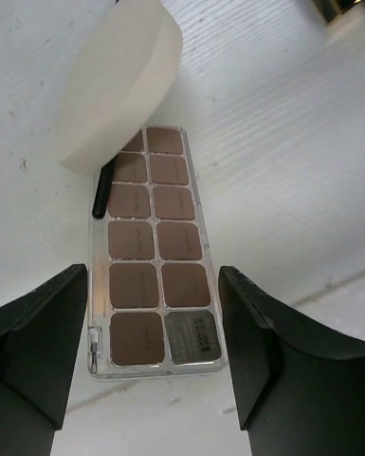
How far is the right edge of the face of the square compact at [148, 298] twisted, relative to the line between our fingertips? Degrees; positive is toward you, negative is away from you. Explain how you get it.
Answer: Normal (right, down, forward): x=0.12, y=-0.65, z=-0.75
Line between the fingertips: x=1.00, y=-0.01, z=0.02
Result: -6
